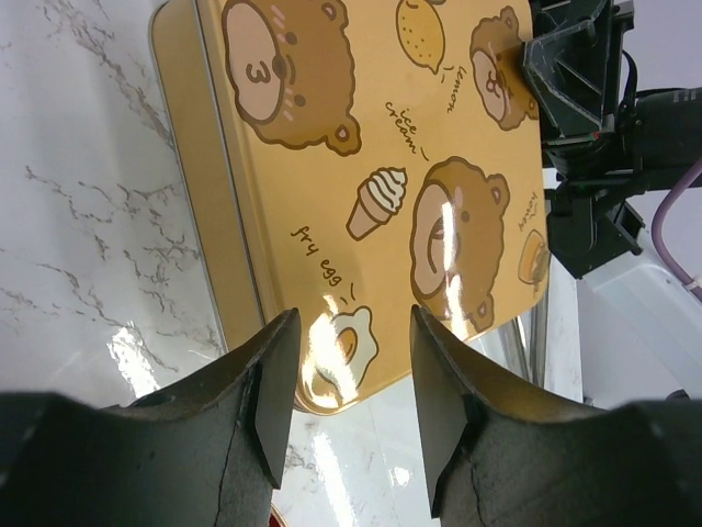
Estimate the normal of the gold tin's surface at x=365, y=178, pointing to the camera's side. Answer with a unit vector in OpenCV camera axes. (0.58, 0.08, -0.81)
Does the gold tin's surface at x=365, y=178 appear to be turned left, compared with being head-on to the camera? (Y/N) N
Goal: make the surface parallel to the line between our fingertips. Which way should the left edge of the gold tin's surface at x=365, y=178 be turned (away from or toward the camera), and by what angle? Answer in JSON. {"turn": "away", "degrees": 37}
